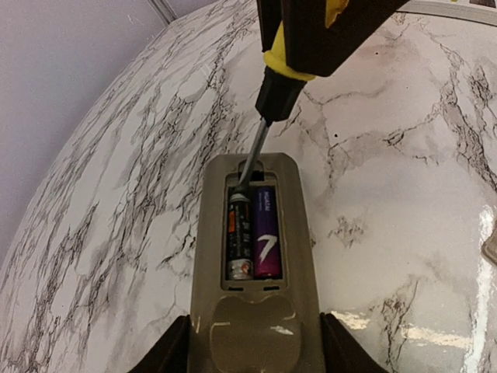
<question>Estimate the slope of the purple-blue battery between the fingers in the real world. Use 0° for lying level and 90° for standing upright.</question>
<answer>3°</answer>
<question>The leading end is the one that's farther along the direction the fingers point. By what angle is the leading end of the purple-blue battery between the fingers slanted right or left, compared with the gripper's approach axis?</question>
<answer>Left by 1°</answer>
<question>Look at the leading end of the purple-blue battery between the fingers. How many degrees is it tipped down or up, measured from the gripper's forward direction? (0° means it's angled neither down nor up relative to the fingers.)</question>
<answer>Up by 28°</answer>
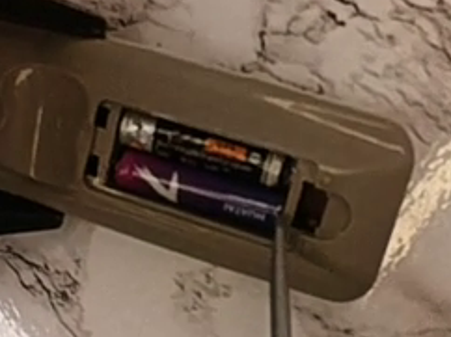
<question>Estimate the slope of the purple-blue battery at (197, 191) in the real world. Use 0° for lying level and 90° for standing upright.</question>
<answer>4°</answer>
